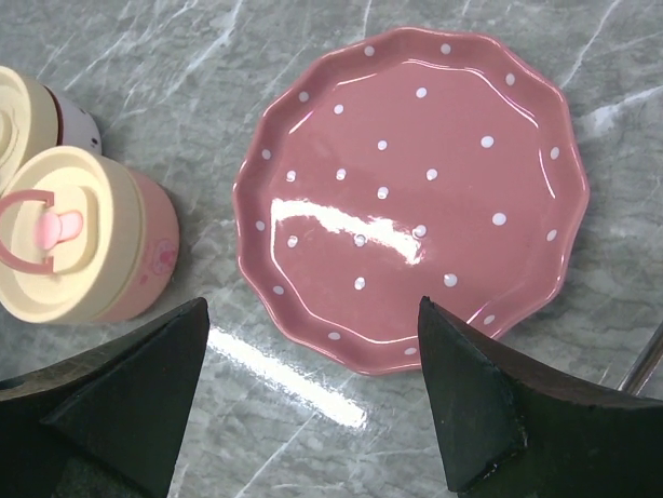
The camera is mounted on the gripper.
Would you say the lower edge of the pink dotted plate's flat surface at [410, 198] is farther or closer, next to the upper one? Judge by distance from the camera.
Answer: closer
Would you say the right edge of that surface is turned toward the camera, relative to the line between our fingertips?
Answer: yep
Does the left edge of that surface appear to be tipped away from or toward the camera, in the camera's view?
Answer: away
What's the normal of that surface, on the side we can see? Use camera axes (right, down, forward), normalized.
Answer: x=-0.36, y=-0.16, z=-0.92
